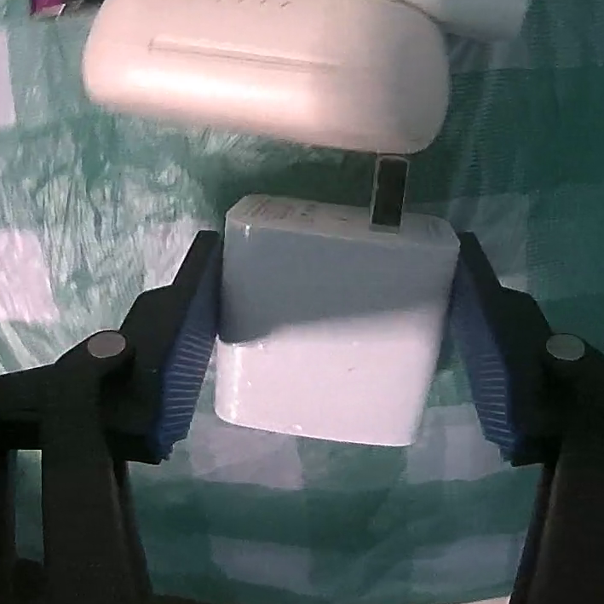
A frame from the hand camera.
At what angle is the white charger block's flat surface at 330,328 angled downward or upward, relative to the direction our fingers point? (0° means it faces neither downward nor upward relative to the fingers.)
upward by 11°

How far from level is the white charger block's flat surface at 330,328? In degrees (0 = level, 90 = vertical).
2°

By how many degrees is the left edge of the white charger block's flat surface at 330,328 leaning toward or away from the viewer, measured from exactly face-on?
away from the viewer by 4°

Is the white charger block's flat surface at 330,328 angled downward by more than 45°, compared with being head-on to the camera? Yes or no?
no

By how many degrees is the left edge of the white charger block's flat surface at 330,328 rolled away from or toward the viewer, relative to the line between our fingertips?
away from the viewer by 3°

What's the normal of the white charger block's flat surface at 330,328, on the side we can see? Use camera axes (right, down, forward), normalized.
[-0.11, 0.42, -0.90]

